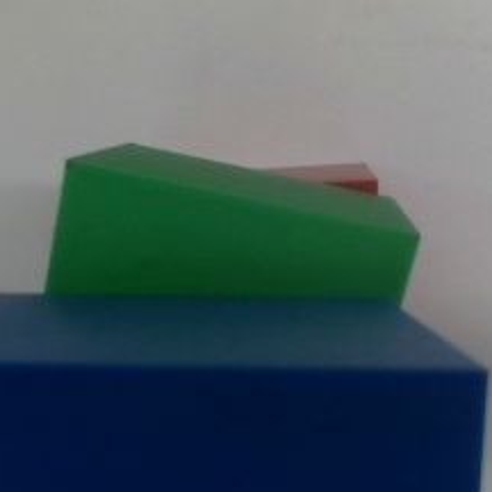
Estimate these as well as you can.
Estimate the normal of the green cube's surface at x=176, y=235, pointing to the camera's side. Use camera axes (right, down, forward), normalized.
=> (0.03, 0.23, -0.97)
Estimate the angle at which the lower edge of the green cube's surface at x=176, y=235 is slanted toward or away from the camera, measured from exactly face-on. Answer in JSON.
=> {"direction": "away", "degrees": 13}
